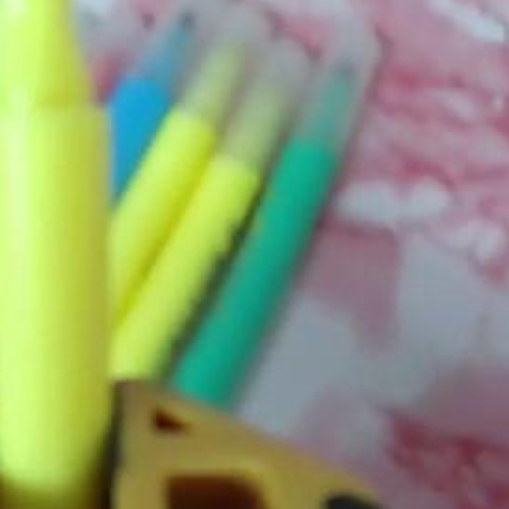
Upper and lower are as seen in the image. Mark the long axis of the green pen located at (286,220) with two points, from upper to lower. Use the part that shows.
(361,31) and (199,401)
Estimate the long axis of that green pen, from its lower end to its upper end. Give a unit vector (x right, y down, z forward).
x=0.40, y=-0.88, z=0.25
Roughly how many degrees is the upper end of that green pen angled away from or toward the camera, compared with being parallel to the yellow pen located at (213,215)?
1 degree away
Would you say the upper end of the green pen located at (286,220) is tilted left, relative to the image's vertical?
no
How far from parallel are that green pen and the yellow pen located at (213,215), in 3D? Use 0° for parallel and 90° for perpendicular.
2 degrees
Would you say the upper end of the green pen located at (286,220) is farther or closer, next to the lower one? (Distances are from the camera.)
farther
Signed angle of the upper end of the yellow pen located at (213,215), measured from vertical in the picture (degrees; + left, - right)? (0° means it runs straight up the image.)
-27
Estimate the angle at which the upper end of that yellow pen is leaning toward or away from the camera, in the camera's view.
16 degrees away
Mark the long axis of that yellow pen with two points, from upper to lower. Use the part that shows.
(296,44) and (122,380)
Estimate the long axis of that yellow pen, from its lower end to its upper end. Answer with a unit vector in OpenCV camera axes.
x=0.43, y=-0.88, z=0.23
